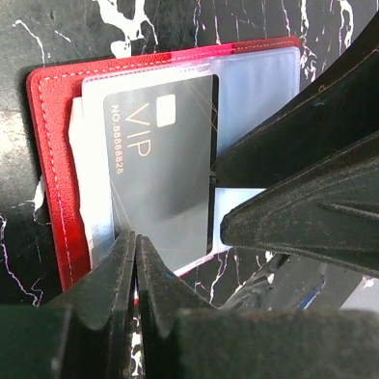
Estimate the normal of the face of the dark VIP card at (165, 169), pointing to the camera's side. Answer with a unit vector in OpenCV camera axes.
[0.72, 0.26, -0.65]
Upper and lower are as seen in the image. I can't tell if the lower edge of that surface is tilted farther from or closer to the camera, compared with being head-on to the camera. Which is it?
farther from the camera
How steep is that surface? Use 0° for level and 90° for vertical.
2°
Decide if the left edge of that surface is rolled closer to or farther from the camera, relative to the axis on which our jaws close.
closer to the camera
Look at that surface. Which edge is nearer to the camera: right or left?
the left edge
